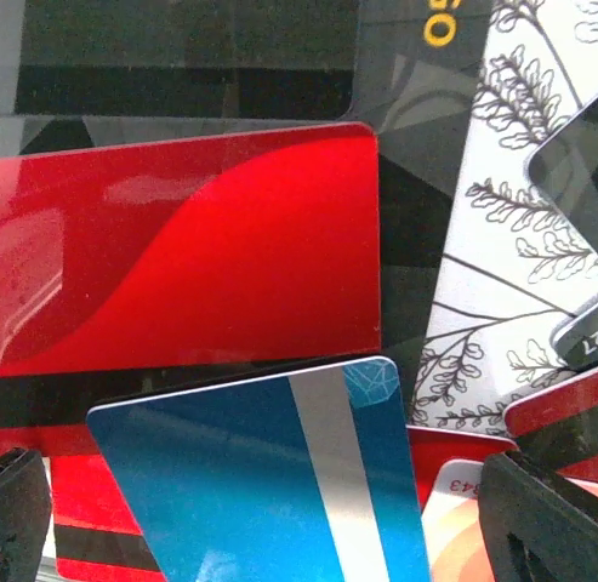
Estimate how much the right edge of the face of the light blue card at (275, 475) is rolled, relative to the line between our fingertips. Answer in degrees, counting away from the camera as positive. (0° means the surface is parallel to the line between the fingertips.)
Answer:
-2
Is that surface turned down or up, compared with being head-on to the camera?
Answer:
Down
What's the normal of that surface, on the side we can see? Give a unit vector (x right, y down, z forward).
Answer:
x=0.02, y=0.41, z=-0.91
